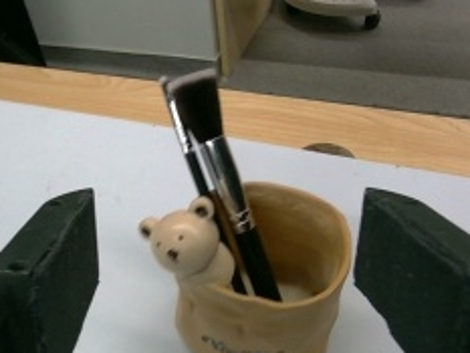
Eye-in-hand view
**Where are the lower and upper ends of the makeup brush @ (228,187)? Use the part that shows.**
(270,302) and (187,74)

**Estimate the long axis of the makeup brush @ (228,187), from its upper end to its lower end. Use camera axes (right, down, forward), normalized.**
x=0.34, y=0.94, z=0.08

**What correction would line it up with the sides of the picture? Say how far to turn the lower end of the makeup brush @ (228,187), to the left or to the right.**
turn it 20° left

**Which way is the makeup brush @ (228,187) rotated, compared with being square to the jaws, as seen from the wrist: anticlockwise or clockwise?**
anticlockwise

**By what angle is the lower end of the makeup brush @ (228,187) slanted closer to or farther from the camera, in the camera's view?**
6° farther

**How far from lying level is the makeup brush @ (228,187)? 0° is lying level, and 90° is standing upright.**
49°

